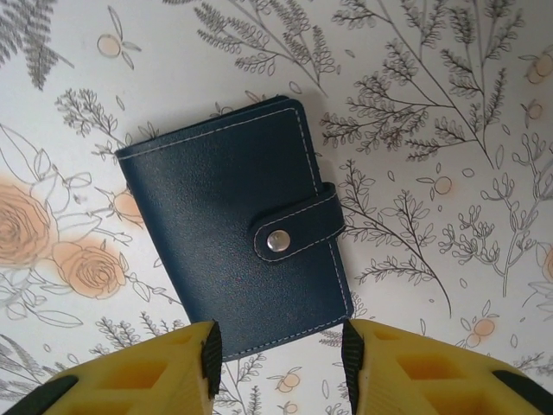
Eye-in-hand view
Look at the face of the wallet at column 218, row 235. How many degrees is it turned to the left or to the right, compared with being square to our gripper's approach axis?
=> right by 6 degrees
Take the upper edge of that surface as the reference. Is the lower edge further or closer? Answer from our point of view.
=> further
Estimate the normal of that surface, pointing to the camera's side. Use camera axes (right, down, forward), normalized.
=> (0.10, 0.28, -0.95)
